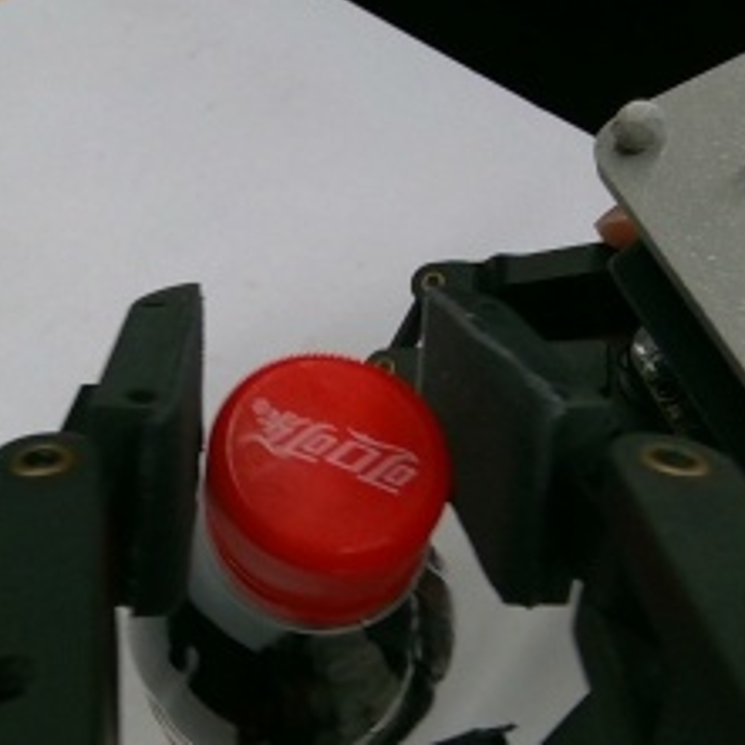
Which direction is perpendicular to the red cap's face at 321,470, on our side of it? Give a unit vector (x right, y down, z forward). [0.22, -0.56, -0.80]
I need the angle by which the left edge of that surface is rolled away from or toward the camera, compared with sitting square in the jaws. toward by 6 degrees
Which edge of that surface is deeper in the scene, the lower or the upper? upper
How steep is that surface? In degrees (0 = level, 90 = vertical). 1 degree
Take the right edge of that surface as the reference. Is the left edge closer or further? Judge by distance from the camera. closer
